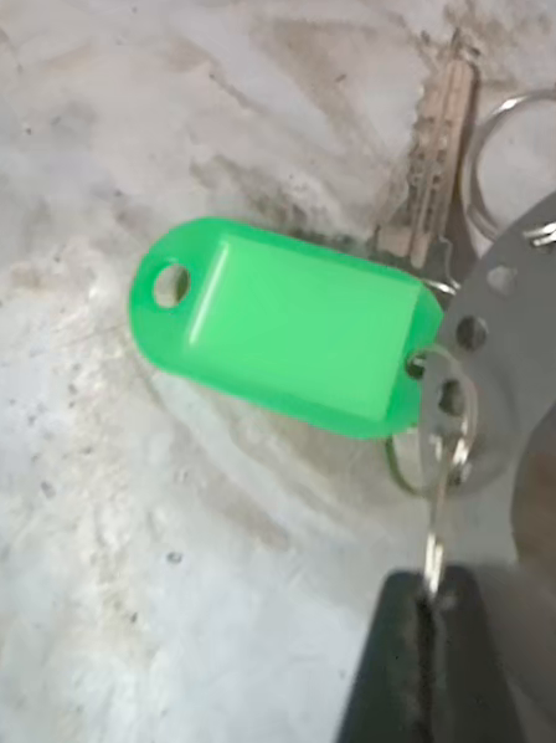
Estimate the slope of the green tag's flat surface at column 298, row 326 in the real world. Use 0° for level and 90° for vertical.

3 degrees

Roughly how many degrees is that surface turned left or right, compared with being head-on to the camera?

Left by 14 degrees

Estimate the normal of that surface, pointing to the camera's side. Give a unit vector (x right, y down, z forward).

[-0.26, 0.00, -0.96]

